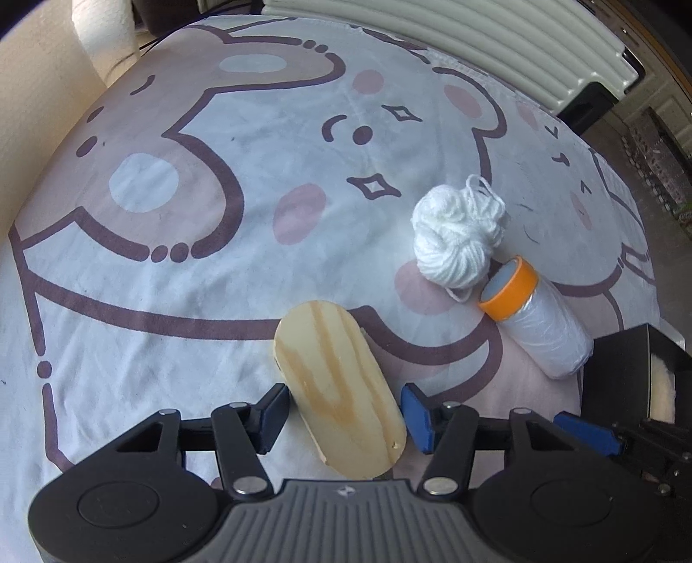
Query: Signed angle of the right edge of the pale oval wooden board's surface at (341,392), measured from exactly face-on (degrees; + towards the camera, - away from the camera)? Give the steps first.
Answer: Normal (right, down, forward): x=0.09, y=-0.33, z=-0.94
Result: -5
